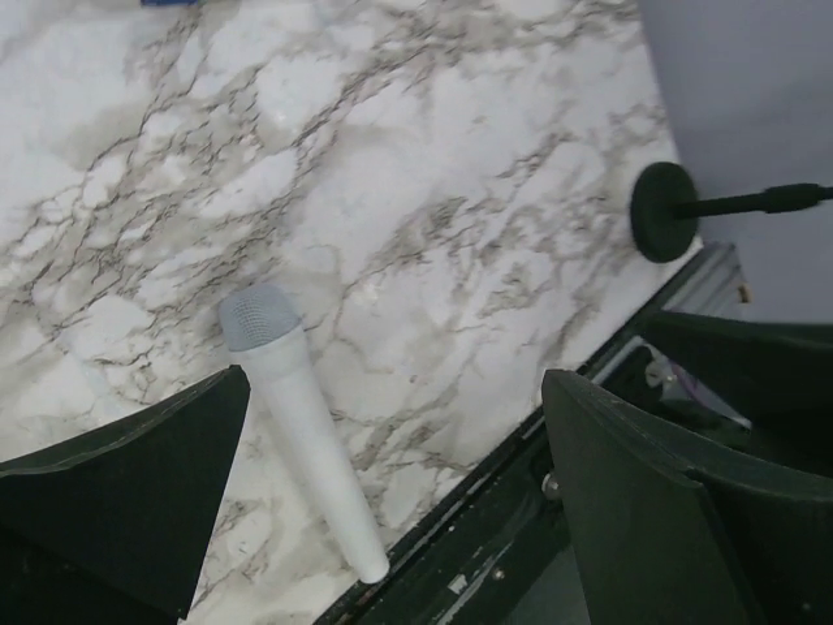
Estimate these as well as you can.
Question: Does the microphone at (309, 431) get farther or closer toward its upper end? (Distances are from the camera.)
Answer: Closer

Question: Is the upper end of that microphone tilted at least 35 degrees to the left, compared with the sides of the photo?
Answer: Nope

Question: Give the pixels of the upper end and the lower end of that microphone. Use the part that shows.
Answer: (243, 290) and (379, 579)

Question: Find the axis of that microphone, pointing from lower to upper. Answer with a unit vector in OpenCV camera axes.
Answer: (-0.30, -0.89, -0.35)

